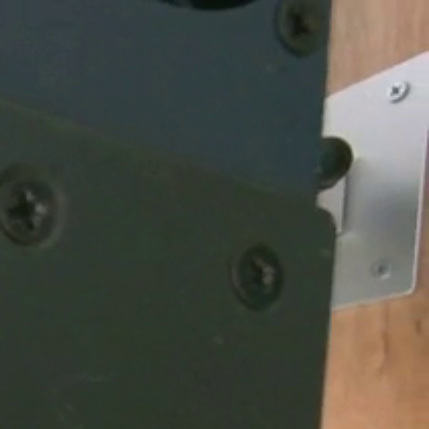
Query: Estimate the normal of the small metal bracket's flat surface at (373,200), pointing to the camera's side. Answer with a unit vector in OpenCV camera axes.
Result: x=-0.65, y=-0.28, z=-0.71
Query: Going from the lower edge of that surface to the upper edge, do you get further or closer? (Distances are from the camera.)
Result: further
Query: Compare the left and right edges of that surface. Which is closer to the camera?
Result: right
